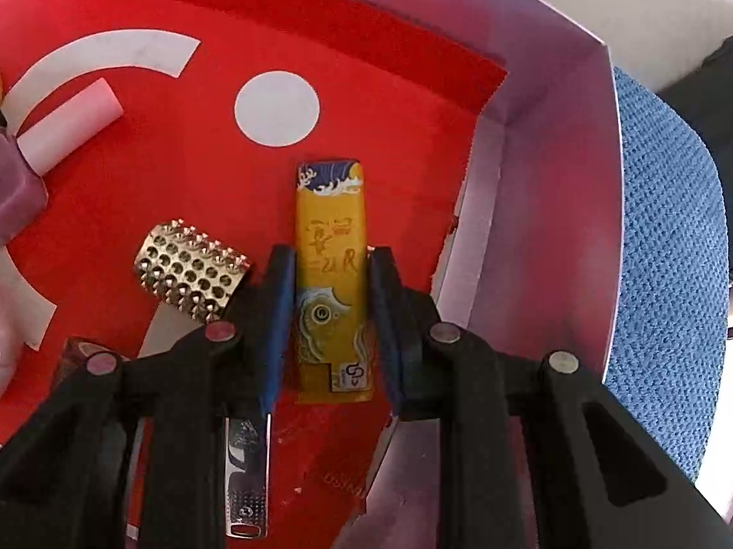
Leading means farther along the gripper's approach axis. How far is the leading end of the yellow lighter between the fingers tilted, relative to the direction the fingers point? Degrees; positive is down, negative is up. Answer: -50
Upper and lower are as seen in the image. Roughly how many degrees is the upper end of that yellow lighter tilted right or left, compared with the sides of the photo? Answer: 2° left.
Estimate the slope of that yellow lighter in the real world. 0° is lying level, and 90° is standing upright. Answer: 2°.
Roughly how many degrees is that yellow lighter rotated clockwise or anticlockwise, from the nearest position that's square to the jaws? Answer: 2° anticlockwise.
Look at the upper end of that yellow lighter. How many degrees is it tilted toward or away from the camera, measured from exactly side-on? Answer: 7° away from the camera.
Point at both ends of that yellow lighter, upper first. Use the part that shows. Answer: x=327, y=160 and x=335, y=403
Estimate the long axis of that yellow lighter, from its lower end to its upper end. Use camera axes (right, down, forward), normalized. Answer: x=-0.06, y=-0.99, z=0.13
